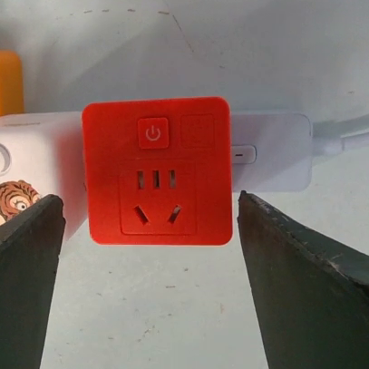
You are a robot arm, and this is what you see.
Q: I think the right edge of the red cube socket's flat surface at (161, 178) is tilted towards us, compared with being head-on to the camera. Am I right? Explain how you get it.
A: Normal (right, down, forward): [-0.09, 0.21, -0.97]
Result: yes
